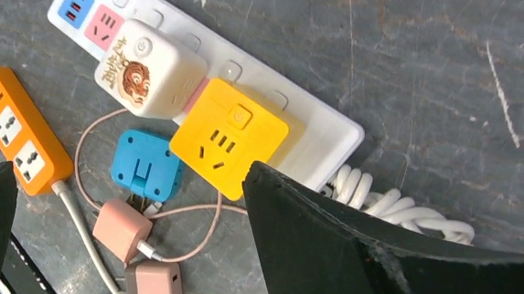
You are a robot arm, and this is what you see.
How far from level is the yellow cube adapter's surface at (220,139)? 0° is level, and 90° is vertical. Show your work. Normal (right, down, forward): x=-0.23, y=0.04, z=-0.97
Up: x=-0.21, y=0.02, z=-0.98
Result: 2 deg
